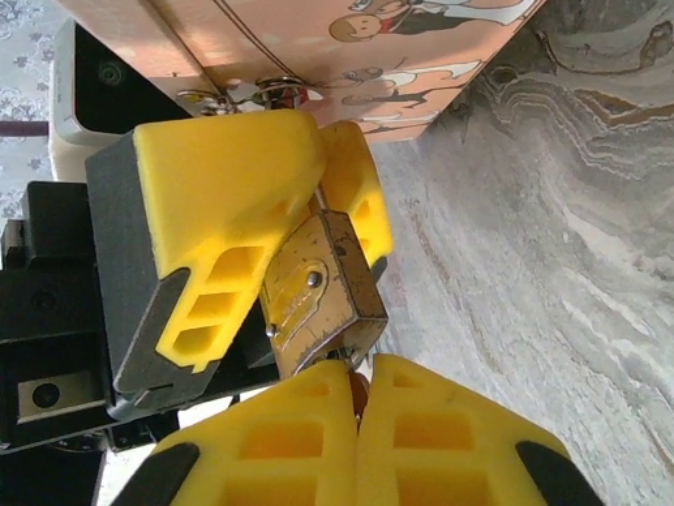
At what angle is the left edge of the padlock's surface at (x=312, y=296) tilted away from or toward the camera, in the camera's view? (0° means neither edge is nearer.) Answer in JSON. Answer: {"direction": "away", "degrees": 49}
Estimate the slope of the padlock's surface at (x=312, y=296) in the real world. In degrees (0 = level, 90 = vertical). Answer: 38°.
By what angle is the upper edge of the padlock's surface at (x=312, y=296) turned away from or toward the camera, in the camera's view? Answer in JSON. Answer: {"direction": "away", "degrees": 1}
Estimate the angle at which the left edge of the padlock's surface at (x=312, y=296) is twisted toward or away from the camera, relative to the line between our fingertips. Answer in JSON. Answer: {"direction": "away", "degrees": 44}
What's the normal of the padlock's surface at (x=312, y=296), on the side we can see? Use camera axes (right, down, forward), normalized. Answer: (-0.72, -0.06, -0.69)
